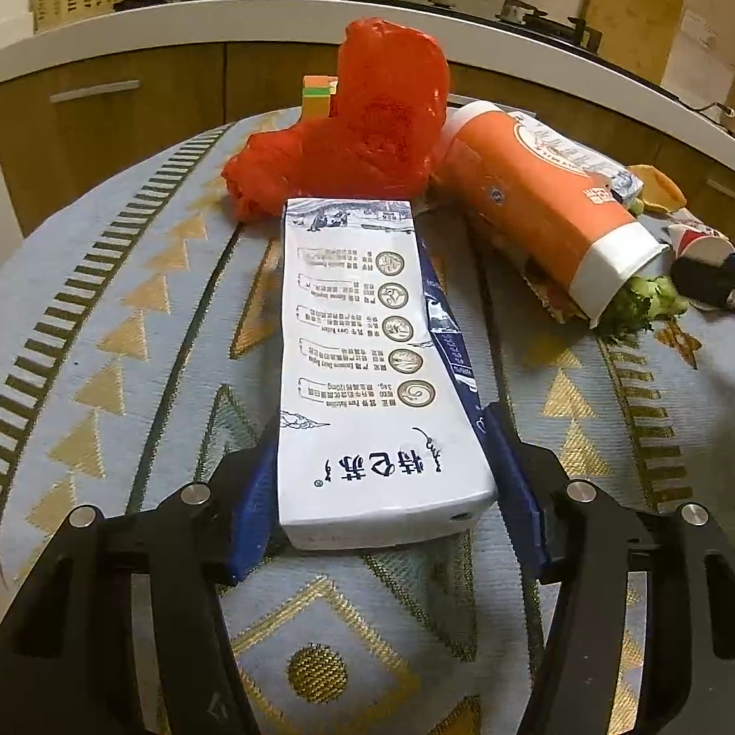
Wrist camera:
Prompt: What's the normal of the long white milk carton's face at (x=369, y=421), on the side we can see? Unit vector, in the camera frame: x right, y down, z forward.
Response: [0.09, -0.60, -0.80]

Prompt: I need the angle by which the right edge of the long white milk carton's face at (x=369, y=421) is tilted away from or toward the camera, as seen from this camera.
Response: 6 deg away from the camera.

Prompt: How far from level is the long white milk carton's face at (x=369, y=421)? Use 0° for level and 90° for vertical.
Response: 1 deg.

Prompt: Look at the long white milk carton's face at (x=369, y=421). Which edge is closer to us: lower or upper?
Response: The lower edge.

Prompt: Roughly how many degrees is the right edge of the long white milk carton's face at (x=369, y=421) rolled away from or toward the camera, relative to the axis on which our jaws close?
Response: 7 deg away from the camera.

